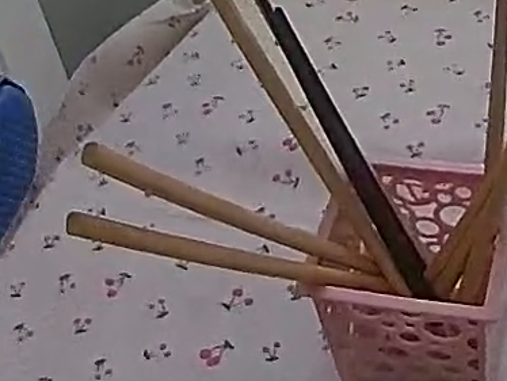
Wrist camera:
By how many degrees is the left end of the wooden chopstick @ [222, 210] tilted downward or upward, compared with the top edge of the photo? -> 22 degrees upward.
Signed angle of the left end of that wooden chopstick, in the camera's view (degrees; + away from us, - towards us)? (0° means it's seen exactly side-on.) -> -48
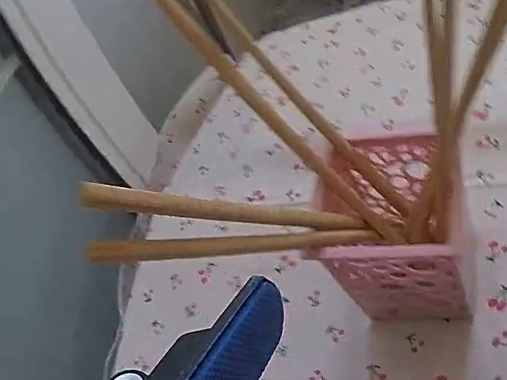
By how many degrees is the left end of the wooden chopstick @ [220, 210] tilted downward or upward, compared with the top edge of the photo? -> 6 degrees upward.
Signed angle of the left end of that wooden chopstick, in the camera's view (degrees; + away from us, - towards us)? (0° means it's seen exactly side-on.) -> -39
